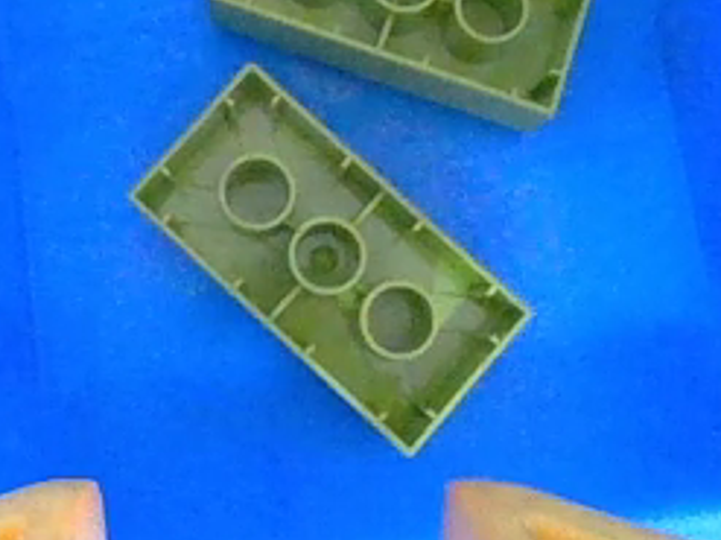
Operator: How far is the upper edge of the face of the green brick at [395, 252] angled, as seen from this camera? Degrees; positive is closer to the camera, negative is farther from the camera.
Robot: -5
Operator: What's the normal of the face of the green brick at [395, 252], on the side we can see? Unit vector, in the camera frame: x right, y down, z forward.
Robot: x=0.09, y=-0.06, z=-0.99
